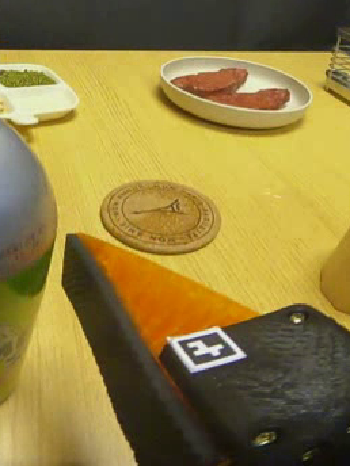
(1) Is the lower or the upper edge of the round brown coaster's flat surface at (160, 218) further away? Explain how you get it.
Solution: Normal (right, down, forward): [0.21, -0.69, -0.69]
Result: upper
